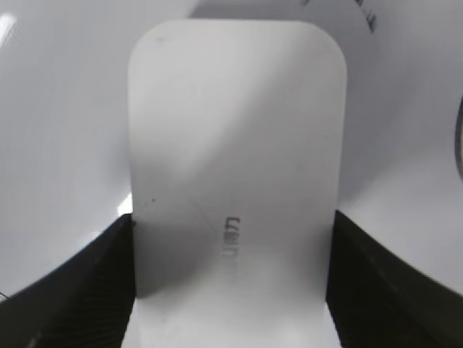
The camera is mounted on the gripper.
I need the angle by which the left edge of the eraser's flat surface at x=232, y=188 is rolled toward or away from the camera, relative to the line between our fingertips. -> 1° away from the camera
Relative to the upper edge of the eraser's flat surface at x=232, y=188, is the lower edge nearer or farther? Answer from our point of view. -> farther
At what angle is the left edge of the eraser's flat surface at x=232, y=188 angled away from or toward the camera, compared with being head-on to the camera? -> 1° toward the camera
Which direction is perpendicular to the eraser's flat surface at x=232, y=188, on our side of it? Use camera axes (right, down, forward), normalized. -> (0.01, 0.21, -0.98)
